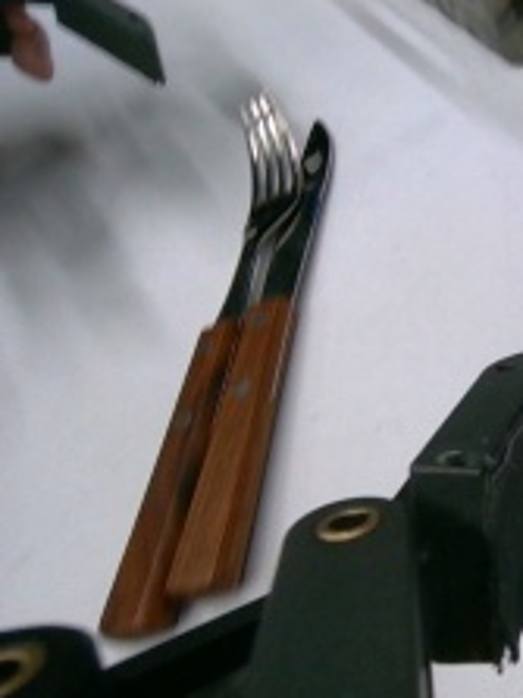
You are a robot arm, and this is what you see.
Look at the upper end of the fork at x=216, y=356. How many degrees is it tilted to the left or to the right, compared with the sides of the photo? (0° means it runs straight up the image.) right by 19 degrees
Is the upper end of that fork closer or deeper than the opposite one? deeper
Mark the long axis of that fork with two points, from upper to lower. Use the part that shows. x=302, y=110 and x=117, y=636
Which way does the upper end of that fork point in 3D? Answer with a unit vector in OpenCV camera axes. (0.20, -0.79, 0.58)
